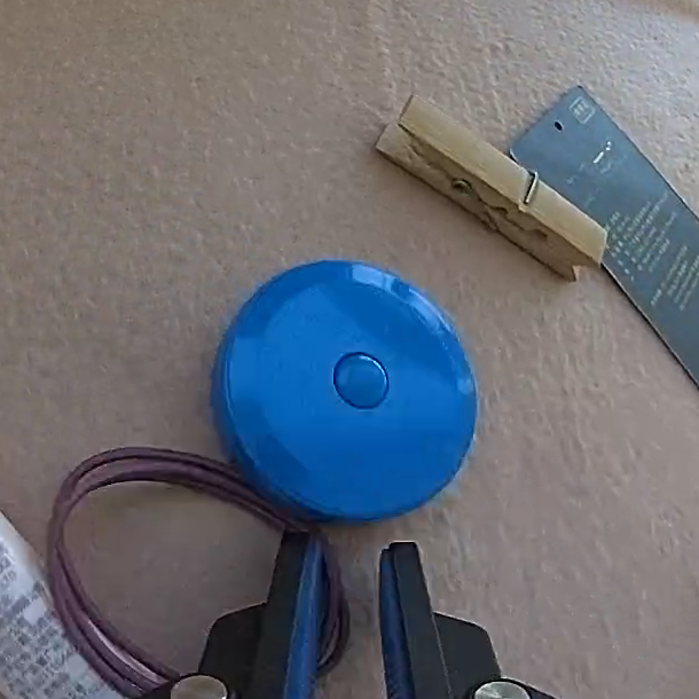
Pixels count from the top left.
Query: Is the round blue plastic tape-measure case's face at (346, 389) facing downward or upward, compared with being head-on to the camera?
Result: Up.
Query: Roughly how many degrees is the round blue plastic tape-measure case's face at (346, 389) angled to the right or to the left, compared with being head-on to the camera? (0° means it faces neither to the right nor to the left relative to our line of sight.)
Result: 20 degrees right.
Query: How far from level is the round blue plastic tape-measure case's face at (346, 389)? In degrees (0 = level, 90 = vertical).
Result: 4 degrees.
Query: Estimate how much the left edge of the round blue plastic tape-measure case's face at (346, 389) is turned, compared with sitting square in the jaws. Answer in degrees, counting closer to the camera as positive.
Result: 19
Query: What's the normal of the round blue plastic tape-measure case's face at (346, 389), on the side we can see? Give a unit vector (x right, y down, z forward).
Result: (0.33, -0.24, -0.91)
